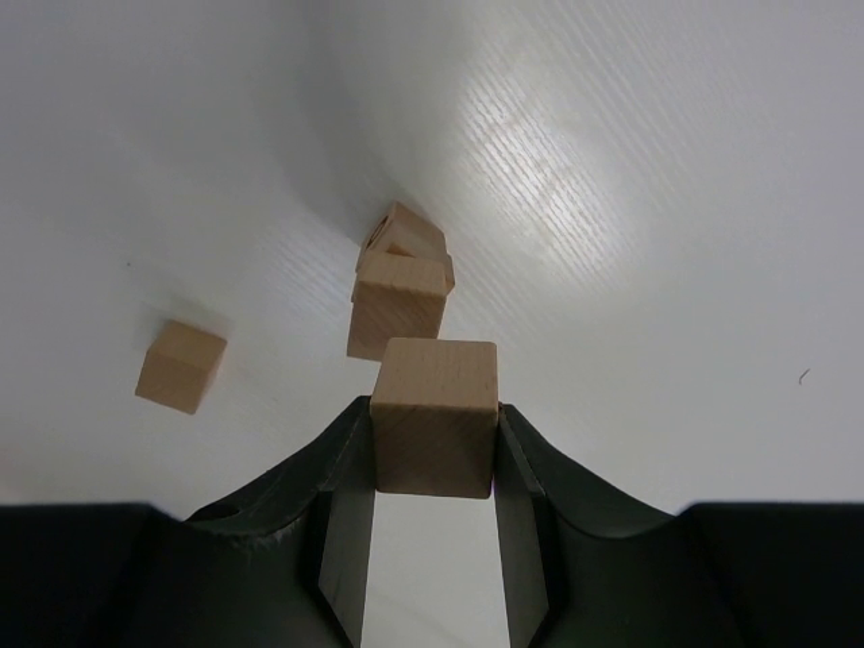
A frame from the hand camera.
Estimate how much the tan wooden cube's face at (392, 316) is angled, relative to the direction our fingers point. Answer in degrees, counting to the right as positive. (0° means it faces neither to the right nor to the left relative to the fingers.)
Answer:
2
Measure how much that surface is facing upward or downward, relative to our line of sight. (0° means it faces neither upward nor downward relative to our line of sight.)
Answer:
24° down
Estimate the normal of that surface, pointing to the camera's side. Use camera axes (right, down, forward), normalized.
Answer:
x=0.03, y=0.43, z=-0.90
